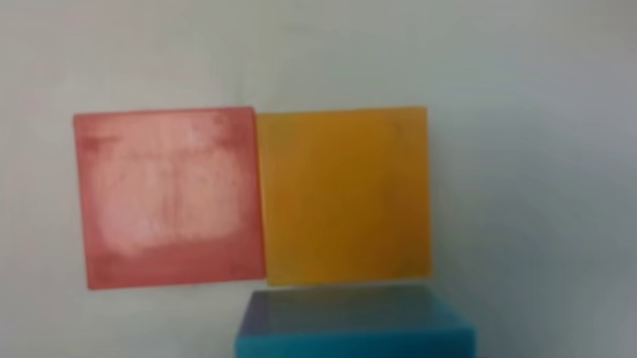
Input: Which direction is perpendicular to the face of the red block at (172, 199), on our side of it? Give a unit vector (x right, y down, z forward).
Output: (0.04, -0.07, -1.00)
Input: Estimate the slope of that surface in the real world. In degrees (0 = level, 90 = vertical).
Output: 2 deg
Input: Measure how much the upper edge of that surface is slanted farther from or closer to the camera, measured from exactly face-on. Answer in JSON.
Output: {"direction": "farther", "degrees": 2}
